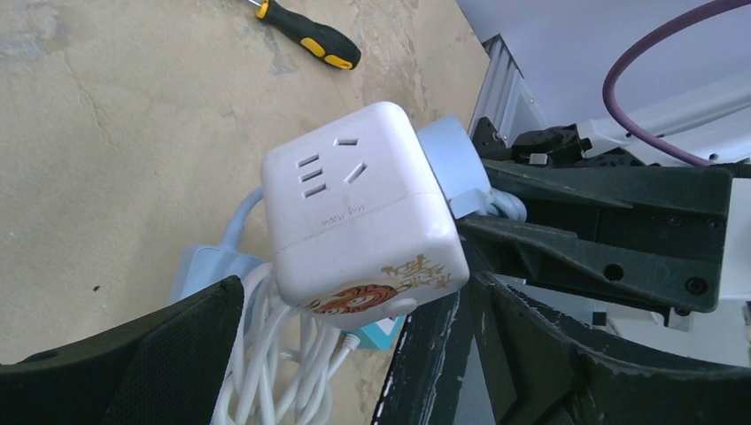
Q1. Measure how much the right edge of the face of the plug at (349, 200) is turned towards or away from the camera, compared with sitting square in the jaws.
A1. towards the camera by 13°

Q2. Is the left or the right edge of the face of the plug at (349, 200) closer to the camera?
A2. the right edge

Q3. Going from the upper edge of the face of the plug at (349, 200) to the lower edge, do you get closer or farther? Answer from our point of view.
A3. closer

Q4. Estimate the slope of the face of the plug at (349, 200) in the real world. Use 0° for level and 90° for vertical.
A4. 57°

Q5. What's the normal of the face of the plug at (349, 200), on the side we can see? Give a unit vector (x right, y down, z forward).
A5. x=-0.22, y=-0.34, z=-0.92

